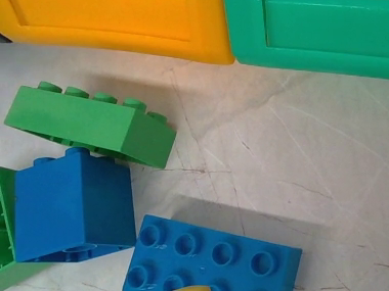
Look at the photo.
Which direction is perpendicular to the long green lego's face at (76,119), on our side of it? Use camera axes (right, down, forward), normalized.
(-0.48, -0.24, -0.84)
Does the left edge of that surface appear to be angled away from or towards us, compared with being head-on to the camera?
away from us
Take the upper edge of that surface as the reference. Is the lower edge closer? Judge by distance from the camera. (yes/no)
yes
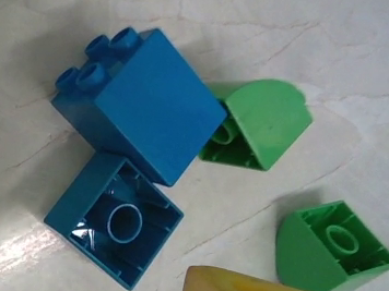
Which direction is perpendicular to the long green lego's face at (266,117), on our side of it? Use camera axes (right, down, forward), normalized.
(0.65, 0.07, -0.76)
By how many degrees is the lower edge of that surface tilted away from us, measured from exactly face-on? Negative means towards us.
1
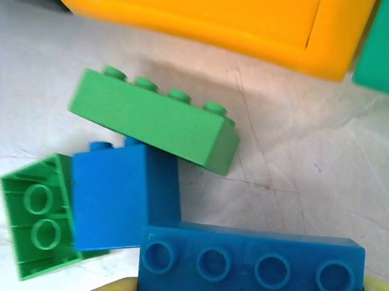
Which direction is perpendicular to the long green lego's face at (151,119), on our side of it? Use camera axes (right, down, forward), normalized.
(-0.34, -0.21, -0.92)
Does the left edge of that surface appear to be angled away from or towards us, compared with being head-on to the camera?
away from us
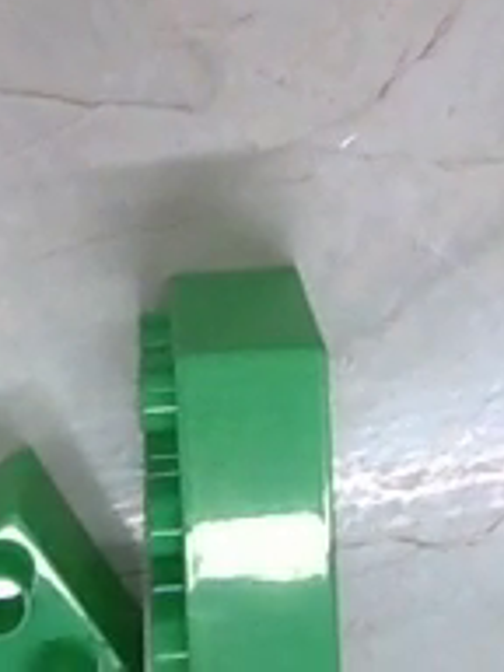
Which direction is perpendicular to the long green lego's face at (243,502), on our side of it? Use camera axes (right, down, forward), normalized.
(0.09, 0.34, -0.94)
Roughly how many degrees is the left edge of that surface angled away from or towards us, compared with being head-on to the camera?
5° towards us
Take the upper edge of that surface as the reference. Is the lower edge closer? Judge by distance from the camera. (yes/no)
no
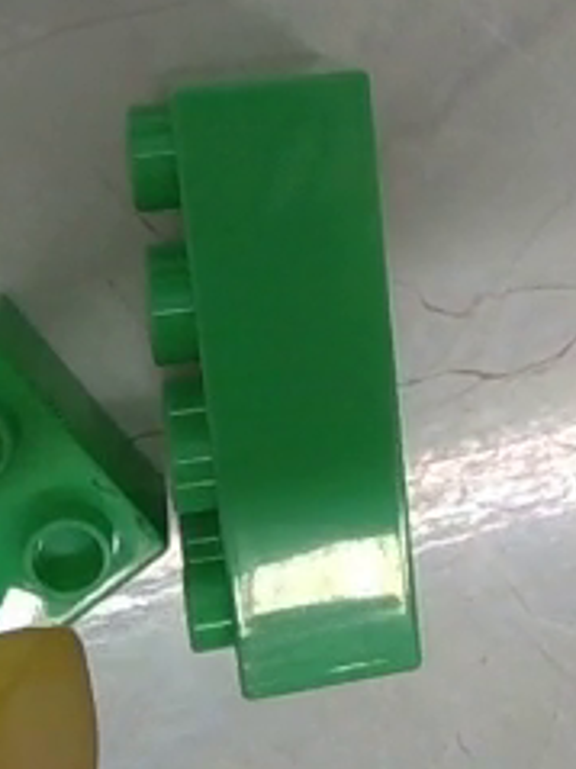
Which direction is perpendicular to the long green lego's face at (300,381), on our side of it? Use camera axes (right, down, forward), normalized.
(0.09, 0.32, -0.94)
